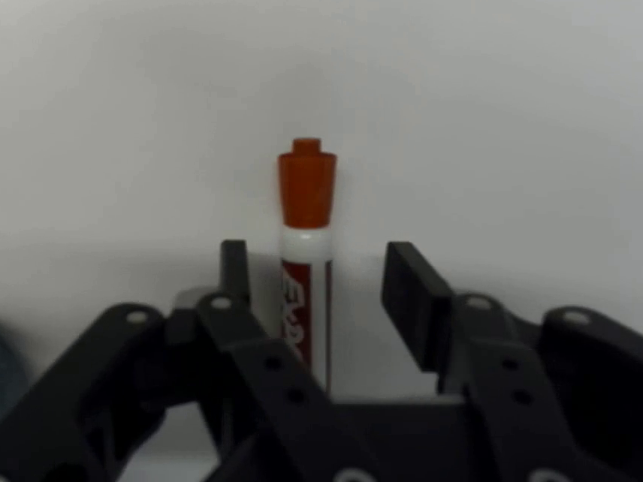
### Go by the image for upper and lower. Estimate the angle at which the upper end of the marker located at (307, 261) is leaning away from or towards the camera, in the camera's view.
23 degrees towards the camera

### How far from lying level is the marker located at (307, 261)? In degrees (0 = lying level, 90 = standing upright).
5 degrees

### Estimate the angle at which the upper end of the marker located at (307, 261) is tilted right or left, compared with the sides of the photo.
1 degree left

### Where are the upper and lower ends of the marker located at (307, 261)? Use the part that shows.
(306, 138) and (309, 390)

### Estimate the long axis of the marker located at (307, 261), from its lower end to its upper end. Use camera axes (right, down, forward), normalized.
(0.00, -0.94, -0.33)

